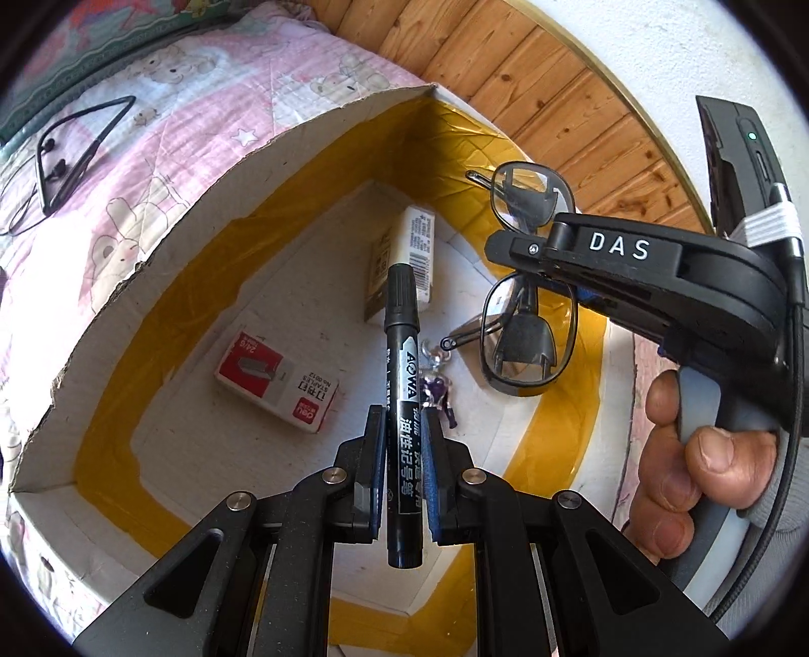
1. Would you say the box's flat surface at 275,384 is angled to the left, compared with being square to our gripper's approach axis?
no
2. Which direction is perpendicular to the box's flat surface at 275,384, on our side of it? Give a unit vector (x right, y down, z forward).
(0.47, -0.30, -0.83)
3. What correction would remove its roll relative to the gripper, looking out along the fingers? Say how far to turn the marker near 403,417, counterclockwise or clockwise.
turn it CW by 1°
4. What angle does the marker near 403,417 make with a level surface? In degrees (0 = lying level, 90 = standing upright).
5°
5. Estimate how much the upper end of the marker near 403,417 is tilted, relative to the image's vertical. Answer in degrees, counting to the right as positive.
-1
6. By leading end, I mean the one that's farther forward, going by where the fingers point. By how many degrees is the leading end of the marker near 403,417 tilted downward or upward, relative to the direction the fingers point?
up by 50°
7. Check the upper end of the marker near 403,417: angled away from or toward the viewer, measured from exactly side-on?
away
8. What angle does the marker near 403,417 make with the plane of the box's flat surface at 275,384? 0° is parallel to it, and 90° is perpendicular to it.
5°
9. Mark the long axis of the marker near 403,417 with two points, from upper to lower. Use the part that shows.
400,263 and 406,568
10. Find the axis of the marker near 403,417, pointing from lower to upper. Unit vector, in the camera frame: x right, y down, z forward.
(-0.02, -0.90, 0.43)
